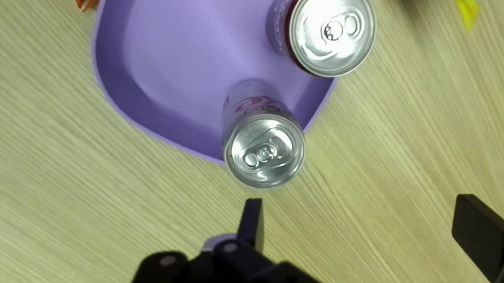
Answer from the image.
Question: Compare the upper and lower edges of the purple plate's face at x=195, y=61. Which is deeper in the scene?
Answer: lower

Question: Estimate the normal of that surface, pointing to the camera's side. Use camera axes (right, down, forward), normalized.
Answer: [0.06, 0.34, -0.94]

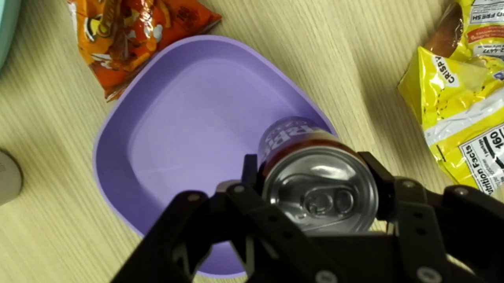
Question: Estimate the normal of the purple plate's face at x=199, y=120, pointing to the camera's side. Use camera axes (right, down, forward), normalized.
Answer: [-0.06, 0.23, -0.97]

